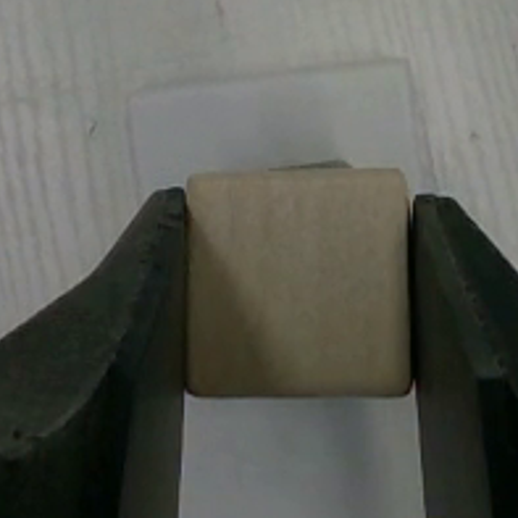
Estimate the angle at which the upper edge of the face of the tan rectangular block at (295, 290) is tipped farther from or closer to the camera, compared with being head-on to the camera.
4° closer.

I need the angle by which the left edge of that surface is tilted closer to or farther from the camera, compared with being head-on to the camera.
1° farther.

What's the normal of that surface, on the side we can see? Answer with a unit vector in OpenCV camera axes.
(-0.05, 0.05, -1.00)

